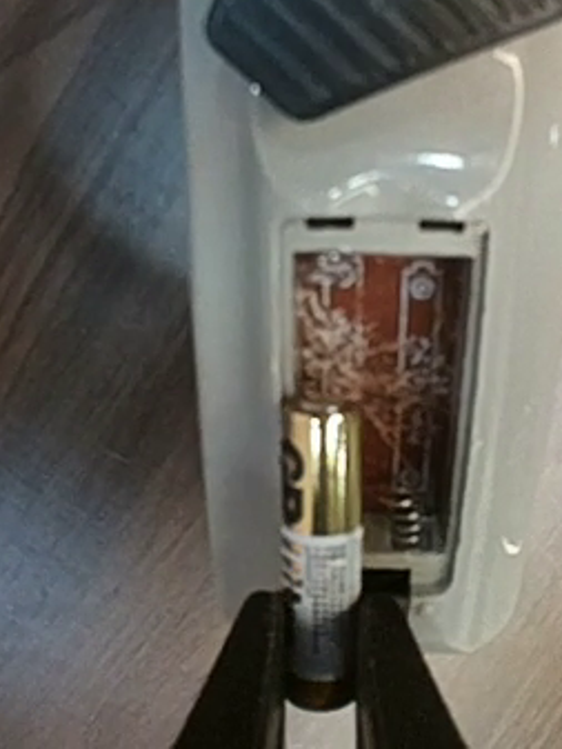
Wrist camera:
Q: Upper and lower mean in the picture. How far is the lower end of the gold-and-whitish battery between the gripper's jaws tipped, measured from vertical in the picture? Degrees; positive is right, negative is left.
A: 0
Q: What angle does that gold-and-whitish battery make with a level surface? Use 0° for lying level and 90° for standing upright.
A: 7°
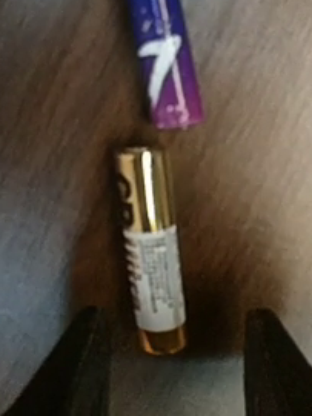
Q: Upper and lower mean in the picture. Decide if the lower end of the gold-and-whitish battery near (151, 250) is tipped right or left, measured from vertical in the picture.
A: Right
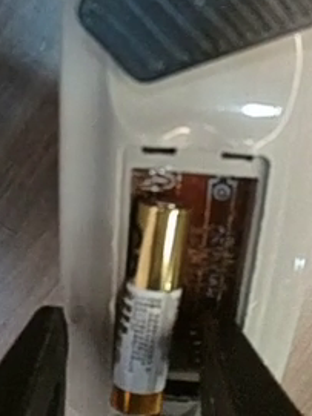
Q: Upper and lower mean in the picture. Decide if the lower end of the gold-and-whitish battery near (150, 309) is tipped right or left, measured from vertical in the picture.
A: Left
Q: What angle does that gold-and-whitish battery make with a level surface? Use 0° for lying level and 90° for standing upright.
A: 7°
